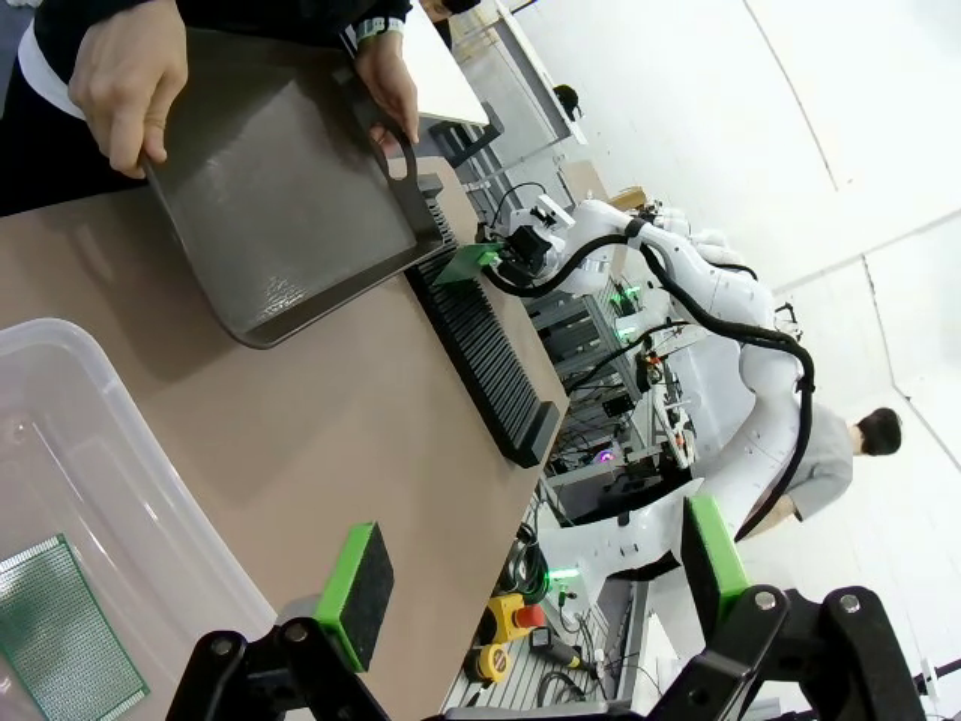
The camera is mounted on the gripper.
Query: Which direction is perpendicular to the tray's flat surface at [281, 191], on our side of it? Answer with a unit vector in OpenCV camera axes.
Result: (0.84, -0.26, -0.47)
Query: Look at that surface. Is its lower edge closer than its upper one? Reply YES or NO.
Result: YES
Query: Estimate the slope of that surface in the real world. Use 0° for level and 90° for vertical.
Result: 6°
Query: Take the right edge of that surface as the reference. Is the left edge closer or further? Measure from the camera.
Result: closer
